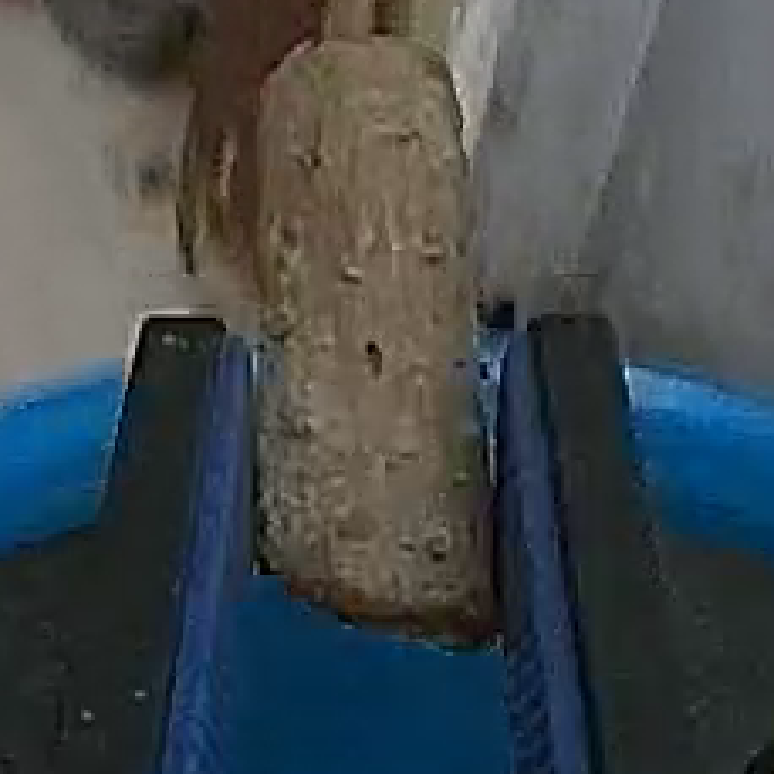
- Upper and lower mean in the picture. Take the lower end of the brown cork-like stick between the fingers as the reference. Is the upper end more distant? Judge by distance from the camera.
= Yes
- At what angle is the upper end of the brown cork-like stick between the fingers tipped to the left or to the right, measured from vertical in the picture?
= 1 degree to the left
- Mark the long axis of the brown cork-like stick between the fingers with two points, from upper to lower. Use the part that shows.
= (365, 40) and (373, 648)
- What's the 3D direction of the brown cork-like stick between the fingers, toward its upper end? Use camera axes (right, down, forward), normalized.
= [-0.02, -0.87, 0.50]
